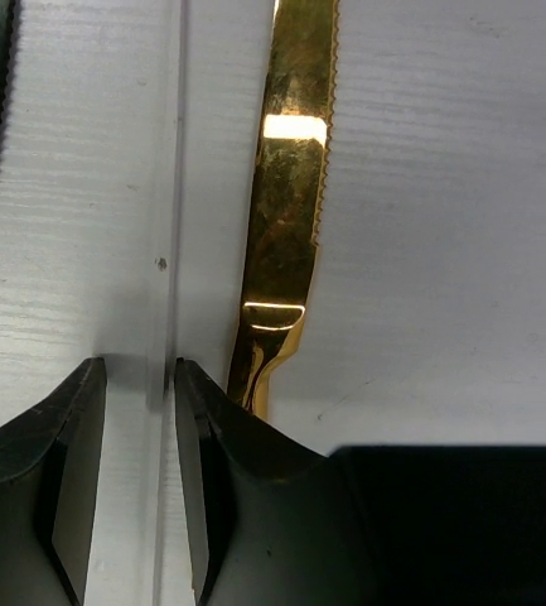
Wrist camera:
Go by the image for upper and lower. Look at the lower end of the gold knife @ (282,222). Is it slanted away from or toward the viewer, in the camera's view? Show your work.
Ends: lower (254,416); upper (313,0)
Axis, upper to lower (right, down, forward): x=-0.13, y=0.93, z=0.33
Result: away
